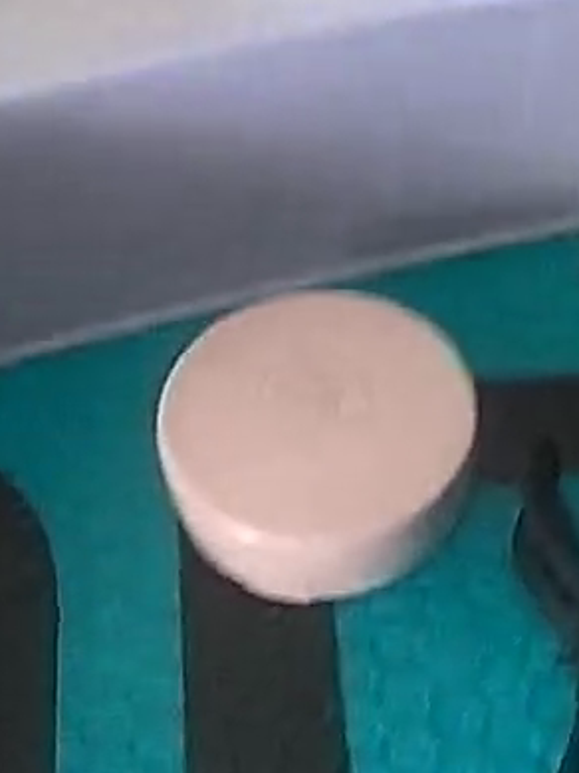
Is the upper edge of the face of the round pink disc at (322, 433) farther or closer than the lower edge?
farther
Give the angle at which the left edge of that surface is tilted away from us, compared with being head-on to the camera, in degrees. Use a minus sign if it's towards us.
4
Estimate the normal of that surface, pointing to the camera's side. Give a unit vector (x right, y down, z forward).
(-0.08, -0.60, -0.79)
